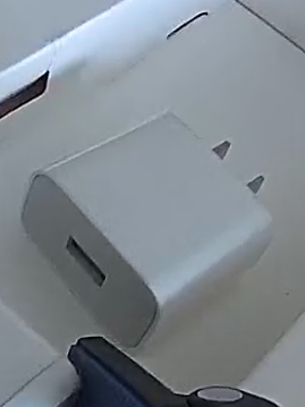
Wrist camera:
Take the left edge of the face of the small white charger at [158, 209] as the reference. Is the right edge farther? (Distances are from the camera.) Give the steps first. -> Normal (right, down, forward): (0.30, -0.60, -0.74)
Result: Yes.
